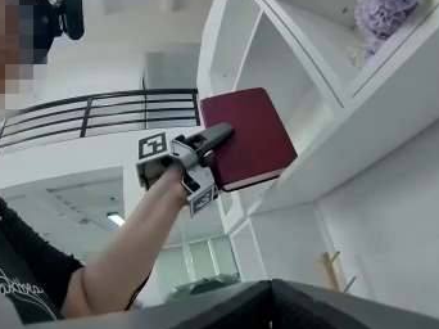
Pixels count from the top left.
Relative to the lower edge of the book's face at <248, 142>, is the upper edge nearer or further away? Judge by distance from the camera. further away
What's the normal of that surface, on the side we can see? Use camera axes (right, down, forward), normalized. [-0.10, -0.47, -0.88]
